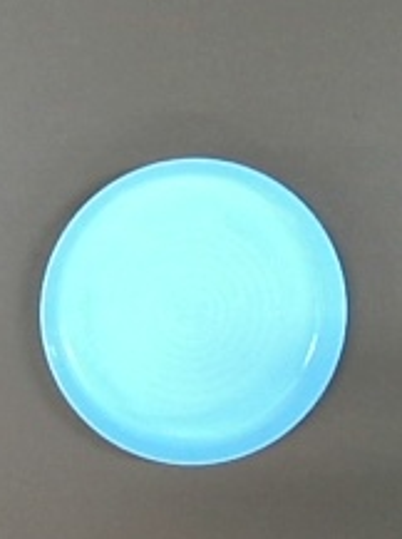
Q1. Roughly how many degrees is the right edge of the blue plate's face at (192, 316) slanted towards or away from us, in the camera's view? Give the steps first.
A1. Normal (right, down, forward): (0.10, 0.03, -0.99)
Result: Away by 5 deg

